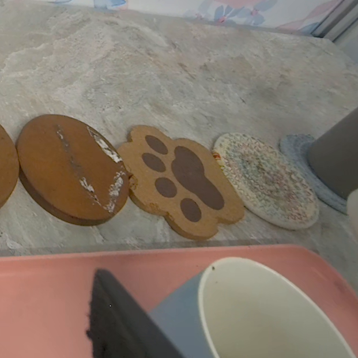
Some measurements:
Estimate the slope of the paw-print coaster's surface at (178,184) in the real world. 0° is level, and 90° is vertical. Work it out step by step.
Normal (right, down, forward): [0.56, -0.54, -0.63]
Up: [0.54, -0.55, -0.63]
Result: 1°

